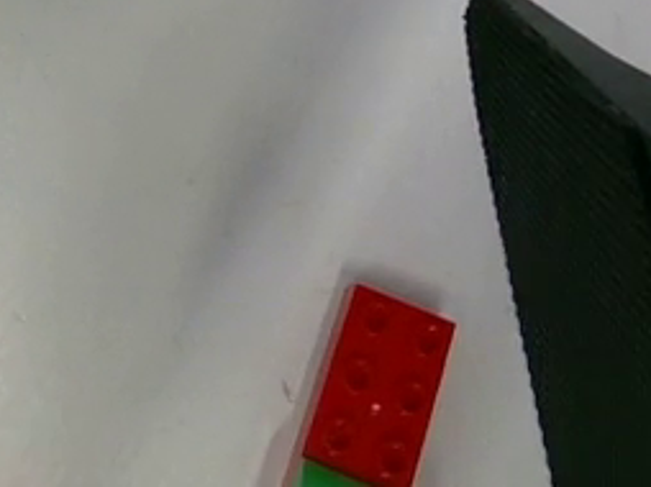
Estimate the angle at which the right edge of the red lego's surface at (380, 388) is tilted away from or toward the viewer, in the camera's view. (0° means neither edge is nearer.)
away from the viewer by 11 degrees

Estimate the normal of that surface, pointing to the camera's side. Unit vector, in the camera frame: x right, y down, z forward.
(0.14, -0.13, -0.98)

